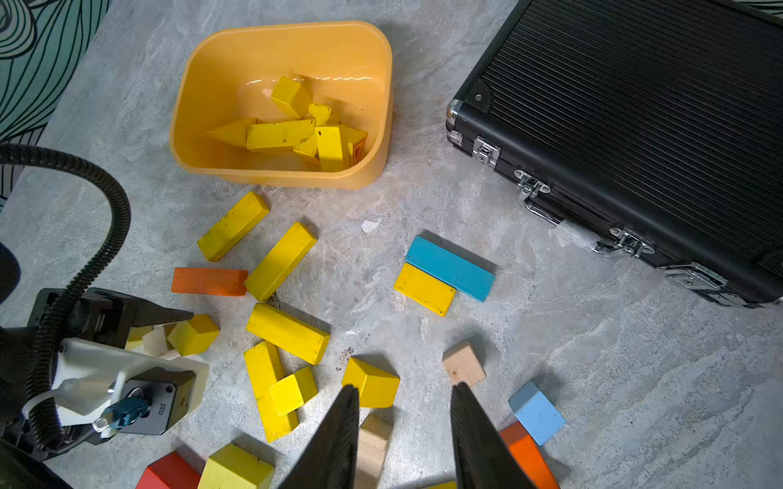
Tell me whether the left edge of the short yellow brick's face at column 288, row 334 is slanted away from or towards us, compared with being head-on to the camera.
Away from us.
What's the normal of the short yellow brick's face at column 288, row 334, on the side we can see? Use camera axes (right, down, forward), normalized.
x=-0.15, y=-0.15, z=-0.98
